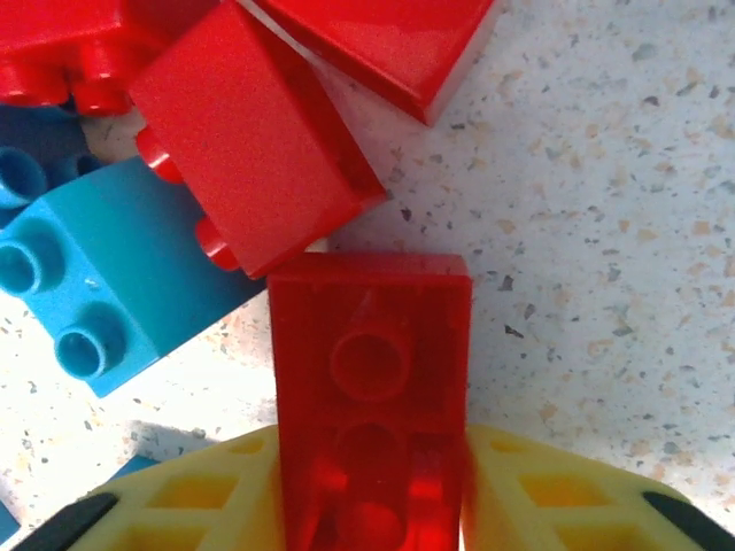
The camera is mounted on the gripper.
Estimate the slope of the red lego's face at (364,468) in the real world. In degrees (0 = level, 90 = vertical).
5°.

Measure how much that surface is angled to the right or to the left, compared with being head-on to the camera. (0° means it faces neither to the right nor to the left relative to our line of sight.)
6° to the left.

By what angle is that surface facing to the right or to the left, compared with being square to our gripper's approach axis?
4° to the left.

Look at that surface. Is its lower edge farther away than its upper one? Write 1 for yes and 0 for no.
1

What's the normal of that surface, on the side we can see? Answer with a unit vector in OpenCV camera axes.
(-0.07, 0.19, -0.98)

